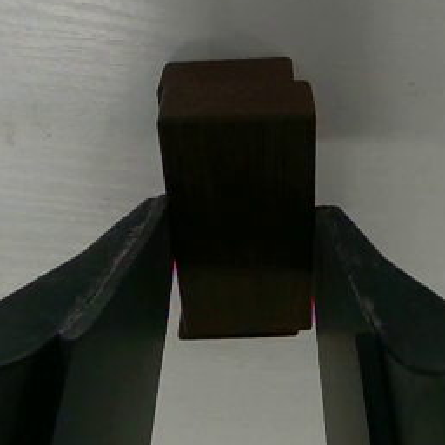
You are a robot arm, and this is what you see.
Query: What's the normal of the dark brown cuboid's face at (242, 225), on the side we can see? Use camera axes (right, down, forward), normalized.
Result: (-0.06, 0.61, -0.79)
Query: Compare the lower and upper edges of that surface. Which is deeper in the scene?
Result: Lower.
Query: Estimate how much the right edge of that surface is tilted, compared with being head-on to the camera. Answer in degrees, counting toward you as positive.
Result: 3
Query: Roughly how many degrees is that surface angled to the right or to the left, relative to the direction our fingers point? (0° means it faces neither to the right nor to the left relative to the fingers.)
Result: 0°.
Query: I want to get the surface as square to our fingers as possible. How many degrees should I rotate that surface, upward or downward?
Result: Turn it 20° down.
